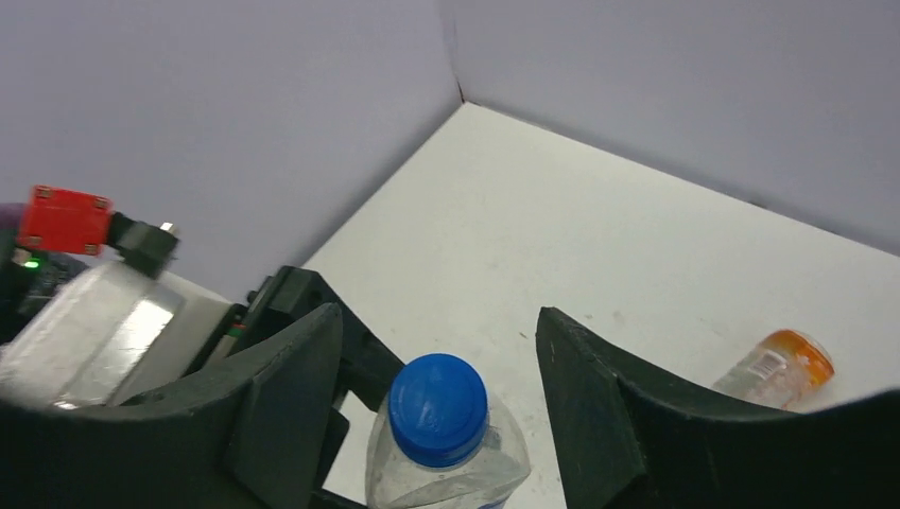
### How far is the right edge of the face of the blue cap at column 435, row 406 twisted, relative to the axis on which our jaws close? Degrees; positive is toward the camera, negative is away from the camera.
6

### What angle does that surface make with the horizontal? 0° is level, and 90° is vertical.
11°

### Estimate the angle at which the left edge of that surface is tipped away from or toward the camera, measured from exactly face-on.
Away from the camera by 7°

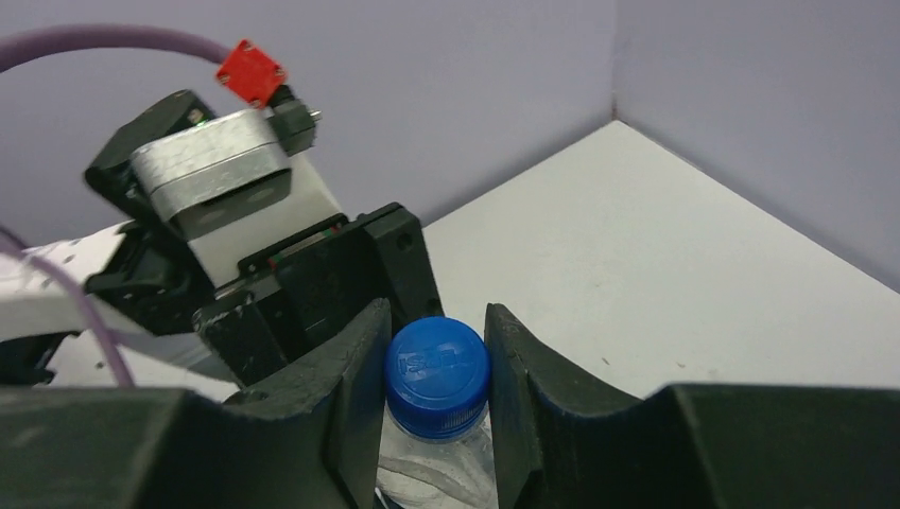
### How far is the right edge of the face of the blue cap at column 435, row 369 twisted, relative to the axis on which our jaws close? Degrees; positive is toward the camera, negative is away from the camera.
6

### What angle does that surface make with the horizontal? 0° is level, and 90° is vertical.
9°

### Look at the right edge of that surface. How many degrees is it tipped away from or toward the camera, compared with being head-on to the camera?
Toward the camera by 8°

